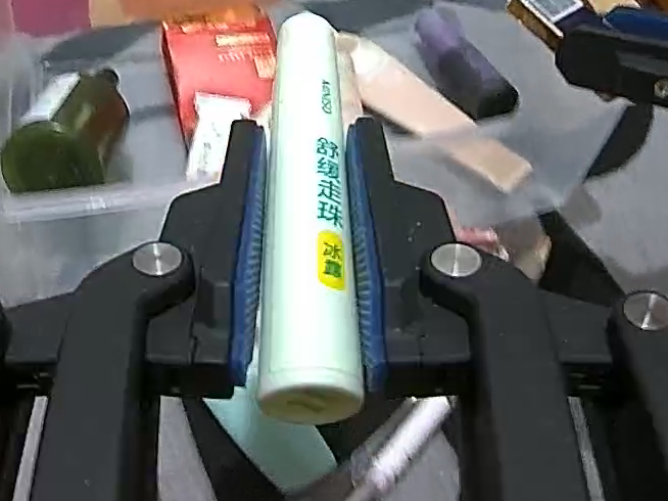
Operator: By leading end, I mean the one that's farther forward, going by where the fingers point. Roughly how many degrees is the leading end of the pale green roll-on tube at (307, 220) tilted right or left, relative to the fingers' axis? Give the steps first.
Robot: Ends: upper (306, 12); lower (309, 425)
Axis, lower to upper (right, down, forward): x=-0.04, y=-0.79, z=0.61
Fingers: x=-0.04, y=-0.64, z=0.77
Result: 0 degrees.
